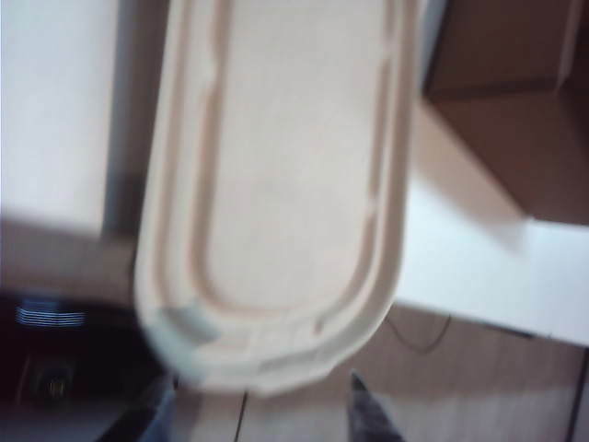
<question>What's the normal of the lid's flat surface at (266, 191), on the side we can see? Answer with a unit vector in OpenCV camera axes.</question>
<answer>(0.69, 0.08, -0.72)</answer>
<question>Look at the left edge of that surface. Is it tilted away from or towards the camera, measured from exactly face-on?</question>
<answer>towards the camera</answer>
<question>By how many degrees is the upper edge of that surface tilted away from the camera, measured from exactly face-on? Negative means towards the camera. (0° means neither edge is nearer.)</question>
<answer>-2</answer>
